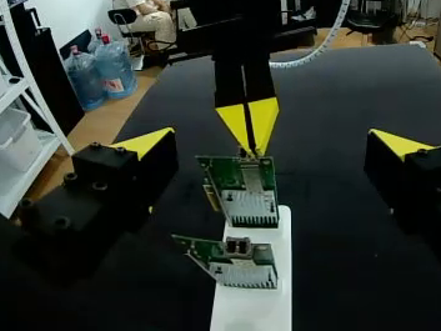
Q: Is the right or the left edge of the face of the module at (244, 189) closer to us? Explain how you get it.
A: Normal (right, down, forward): x=-0.16, y=0.75, z=-0.64
Result: The right edge
